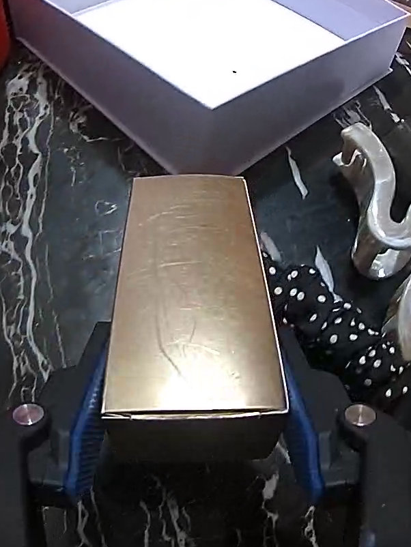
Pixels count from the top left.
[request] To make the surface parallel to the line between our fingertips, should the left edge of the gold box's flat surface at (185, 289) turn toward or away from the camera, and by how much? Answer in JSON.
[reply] {"turn": "away", "degrees": 2}
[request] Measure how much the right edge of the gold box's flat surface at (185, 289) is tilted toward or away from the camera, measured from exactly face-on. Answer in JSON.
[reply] {"direction": "away", "degrees": 3}
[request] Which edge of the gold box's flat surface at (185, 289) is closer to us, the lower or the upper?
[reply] lower
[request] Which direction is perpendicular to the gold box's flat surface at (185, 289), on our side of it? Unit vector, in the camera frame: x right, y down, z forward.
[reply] (0.08, -0.48, -0.88)
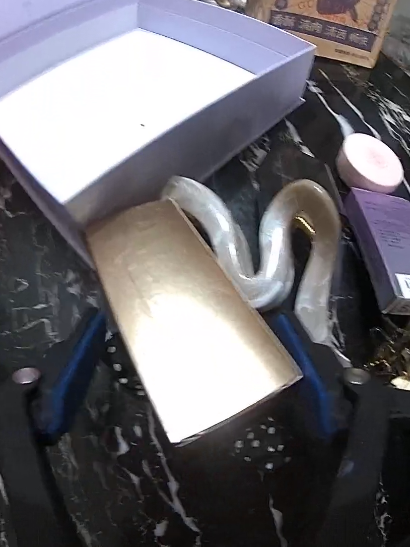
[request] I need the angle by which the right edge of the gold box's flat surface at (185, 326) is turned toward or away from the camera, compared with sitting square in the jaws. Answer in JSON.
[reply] {"direction": "toward", "degrees": 5}
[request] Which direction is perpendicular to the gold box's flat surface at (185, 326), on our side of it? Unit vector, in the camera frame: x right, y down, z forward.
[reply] (-0.03, -0.59, -0.81)
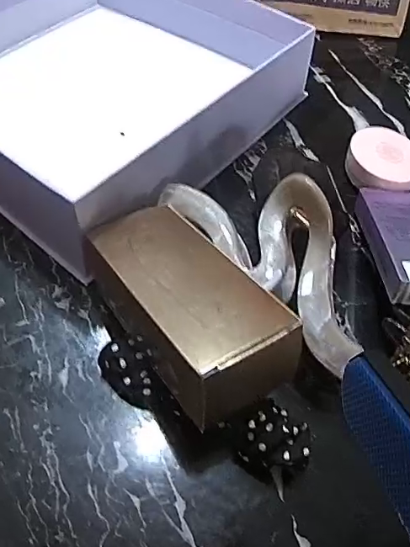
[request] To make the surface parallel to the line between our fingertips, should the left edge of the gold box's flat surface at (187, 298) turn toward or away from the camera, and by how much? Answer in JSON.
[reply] {"turn": "toward", "degrees": 8}
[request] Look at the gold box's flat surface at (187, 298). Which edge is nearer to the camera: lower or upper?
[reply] lower
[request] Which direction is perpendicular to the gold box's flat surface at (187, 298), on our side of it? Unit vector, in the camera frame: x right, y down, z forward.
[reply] (-0.03, -0.75, -0.66)
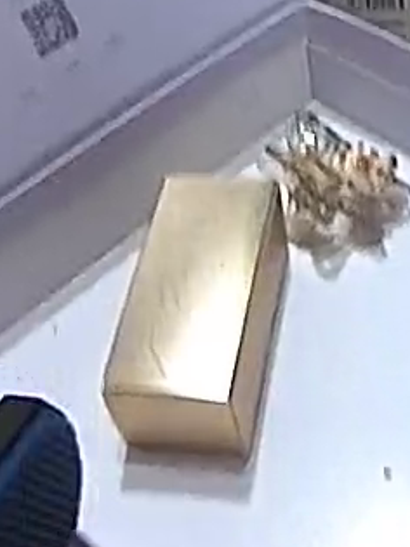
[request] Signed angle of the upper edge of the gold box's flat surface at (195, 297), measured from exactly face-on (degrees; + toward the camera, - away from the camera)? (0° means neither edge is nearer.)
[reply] -39
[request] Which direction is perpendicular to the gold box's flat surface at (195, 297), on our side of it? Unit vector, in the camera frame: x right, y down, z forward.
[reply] (-0.15, -0.64, -0.75)
